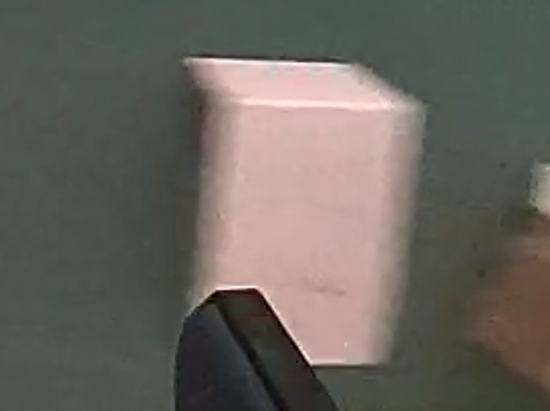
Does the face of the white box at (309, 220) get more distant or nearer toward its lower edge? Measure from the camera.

more distant

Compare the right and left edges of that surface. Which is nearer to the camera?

left

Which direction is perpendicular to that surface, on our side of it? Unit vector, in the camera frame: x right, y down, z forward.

x=0.18, y=0.26, z=-0.95

